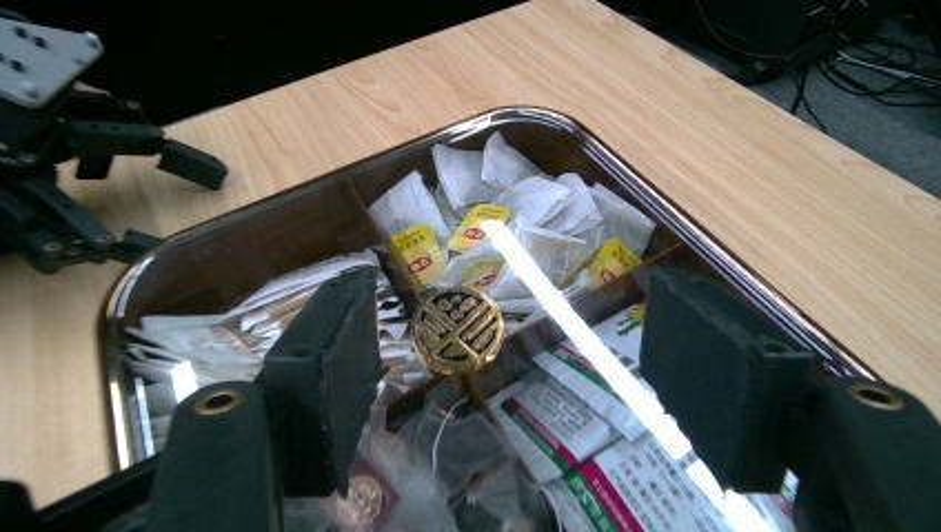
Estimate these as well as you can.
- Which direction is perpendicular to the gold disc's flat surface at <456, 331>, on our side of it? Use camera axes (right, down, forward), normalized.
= (0.06, -0.62, -0.78)
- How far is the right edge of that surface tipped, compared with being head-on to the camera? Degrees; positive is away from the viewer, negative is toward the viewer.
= 3
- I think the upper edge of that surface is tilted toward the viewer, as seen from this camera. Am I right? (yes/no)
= No.
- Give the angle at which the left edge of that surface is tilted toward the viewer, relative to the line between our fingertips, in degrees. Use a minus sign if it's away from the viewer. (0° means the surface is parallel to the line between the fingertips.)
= 3
